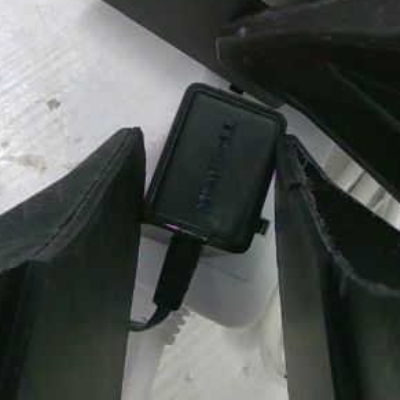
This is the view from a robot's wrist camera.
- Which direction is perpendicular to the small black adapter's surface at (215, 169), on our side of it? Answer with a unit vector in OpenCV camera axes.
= (0.14, -0.10, -0.99)
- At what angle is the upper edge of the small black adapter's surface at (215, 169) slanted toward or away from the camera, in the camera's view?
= Away by 8 degrees.
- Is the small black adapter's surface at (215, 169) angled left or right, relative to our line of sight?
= Right.
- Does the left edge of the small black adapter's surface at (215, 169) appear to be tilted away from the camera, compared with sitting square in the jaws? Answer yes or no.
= No.
